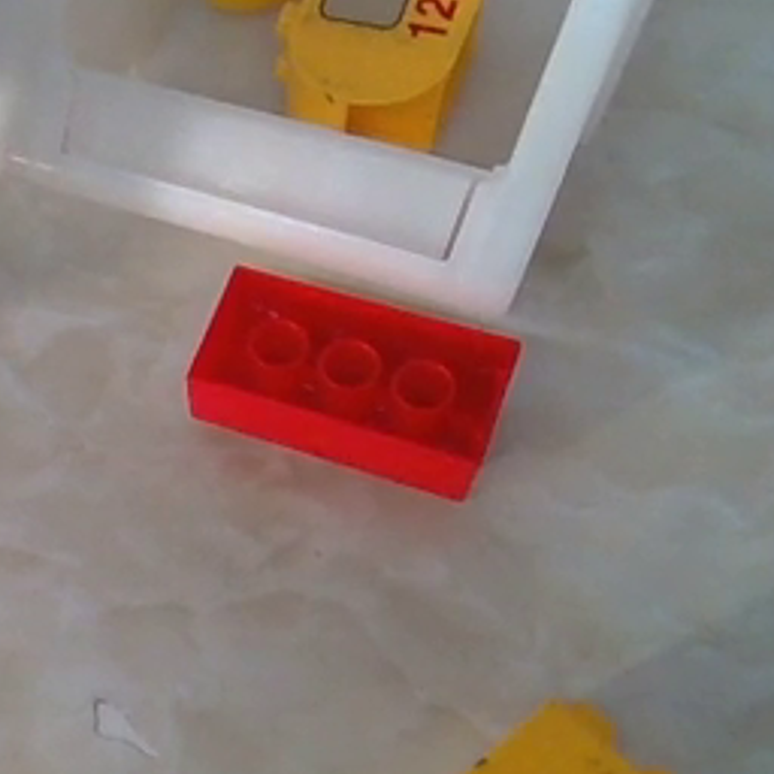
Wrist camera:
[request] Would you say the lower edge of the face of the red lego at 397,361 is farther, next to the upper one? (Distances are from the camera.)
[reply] no
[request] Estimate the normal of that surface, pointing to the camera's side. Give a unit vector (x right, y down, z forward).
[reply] x=0.09, y=-0.42, z=-0.90
